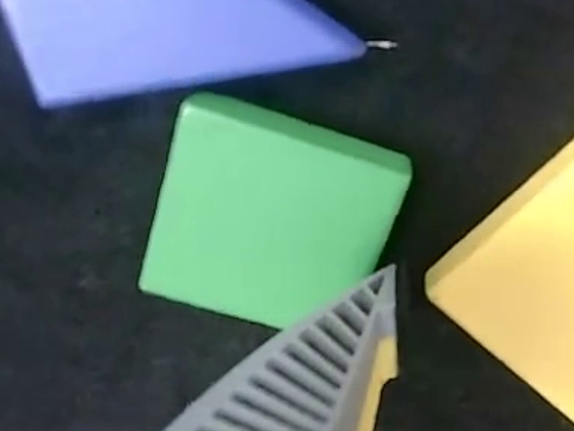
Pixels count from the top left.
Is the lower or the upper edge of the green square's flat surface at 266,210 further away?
Lower.
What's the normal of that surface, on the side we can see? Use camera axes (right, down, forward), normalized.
(-0.15, 0.44, -0.89)
